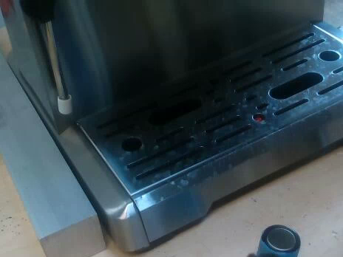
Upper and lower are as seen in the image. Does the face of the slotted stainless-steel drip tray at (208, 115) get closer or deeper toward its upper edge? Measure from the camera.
Deeper.

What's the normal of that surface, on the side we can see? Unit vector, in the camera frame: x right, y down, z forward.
(-0.05, -0.74, -0.67)

